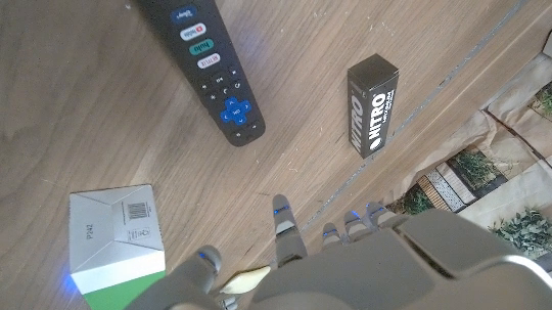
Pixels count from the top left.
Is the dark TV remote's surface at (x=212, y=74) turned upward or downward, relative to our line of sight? Downward.
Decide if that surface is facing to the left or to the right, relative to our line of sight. To the right.
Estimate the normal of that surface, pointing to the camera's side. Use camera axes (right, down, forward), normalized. (0.39, 0.68, -0.62)
